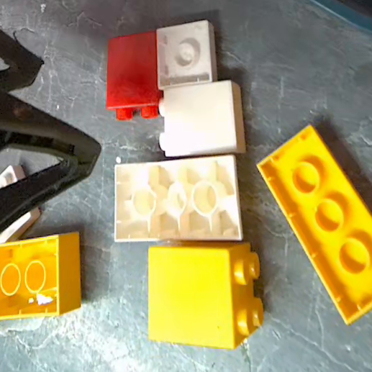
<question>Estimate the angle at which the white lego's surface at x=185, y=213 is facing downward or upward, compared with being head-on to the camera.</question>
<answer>up by 2°</answer>
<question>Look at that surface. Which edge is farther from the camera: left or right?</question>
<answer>left</answer>
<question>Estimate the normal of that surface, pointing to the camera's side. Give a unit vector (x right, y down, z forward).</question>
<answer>x=-0.37, y=-0.08, z=-0.92</answer>
